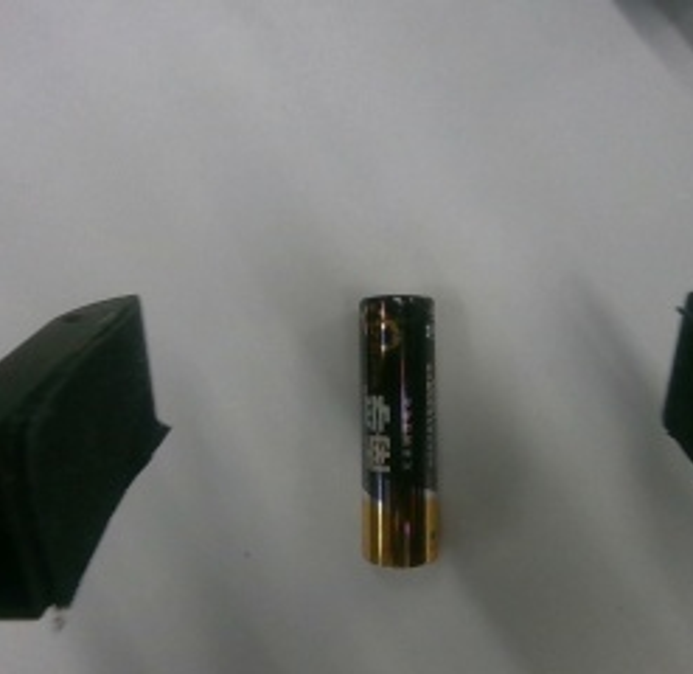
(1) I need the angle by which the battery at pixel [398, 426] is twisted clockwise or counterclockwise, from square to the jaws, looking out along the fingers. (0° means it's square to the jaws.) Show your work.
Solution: Ends: upper [396, 295]; lower [400, 565]
Axis, lower to upper (right, down, forward): (-0.01, -1.00, 0.03)
Fingers: (0.02, -0.31, 0.95)
Result: Counterclockwise by 1 degree.
